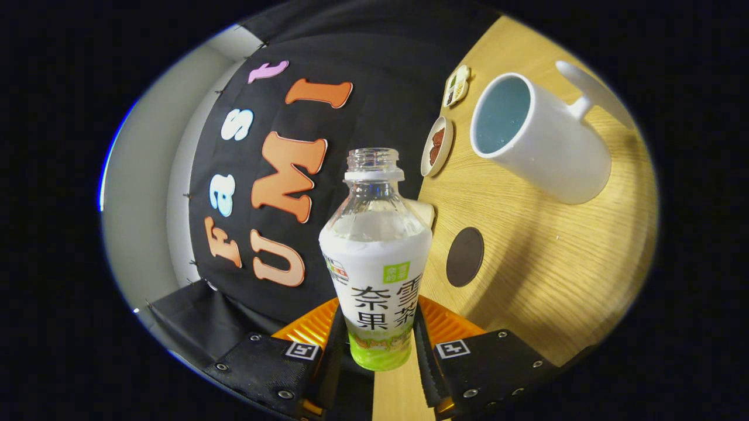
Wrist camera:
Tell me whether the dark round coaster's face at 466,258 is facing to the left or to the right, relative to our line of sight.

left

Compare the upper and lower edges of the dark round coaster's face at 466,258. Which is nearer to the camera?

lower

